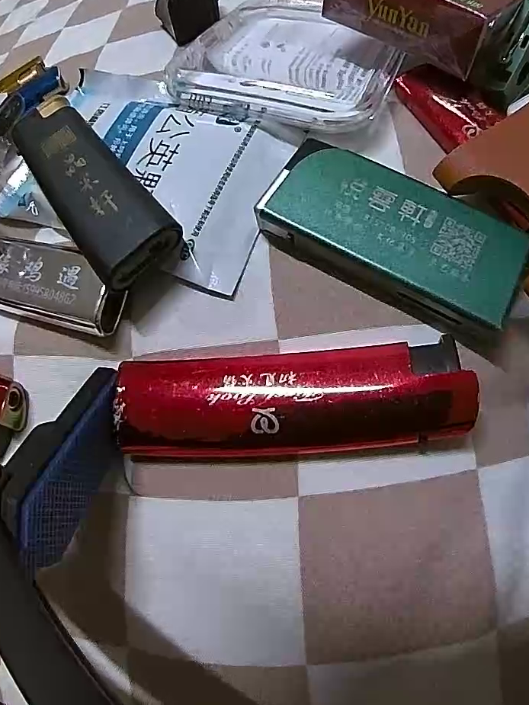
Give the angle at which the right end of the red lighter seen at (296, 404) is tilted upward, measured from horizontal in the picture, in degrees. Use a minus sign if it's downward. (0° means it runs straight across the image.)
6
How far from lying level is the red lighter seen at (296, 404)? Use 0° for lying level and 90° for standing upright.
1°
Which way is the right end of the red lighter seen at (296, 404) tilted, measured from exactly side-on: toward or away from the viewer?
Toward
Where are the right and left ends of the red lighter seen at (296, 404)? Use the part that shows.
(476, 377) and (114, 414)
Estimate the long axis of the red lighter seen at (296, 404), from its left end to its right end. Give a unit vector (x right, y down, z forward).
(0.98, -0.11, -0.19)
